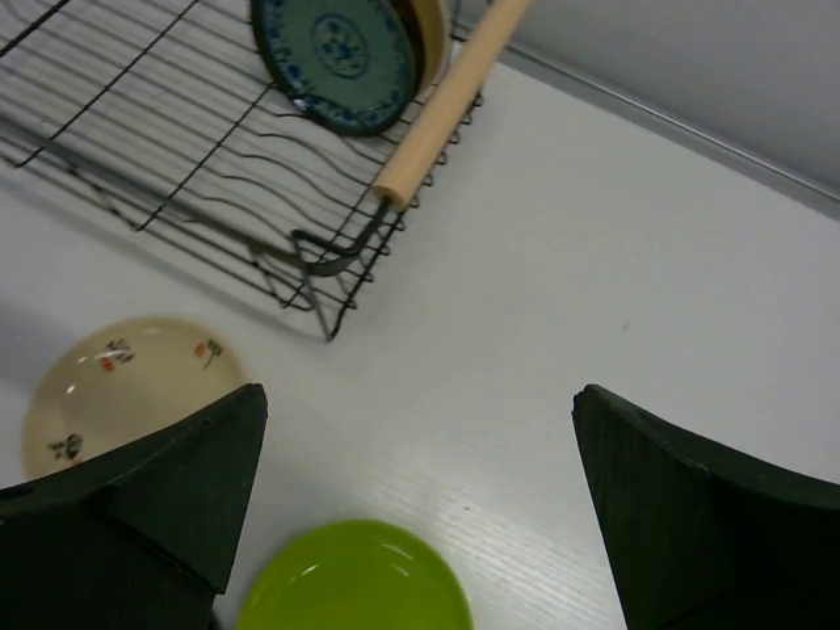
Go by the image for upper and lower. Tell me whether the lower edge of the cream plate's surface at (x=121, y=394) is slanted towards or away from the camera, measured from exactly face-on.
Towards the camera
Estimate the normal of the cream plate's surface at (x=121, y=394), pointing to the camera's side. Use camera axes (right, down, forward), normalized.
(0.11, -0.36, -0.93)
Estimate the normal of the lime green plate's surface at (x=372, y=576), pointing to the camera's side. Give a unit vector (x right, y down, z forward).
(0.06, -0.26, -0.97)
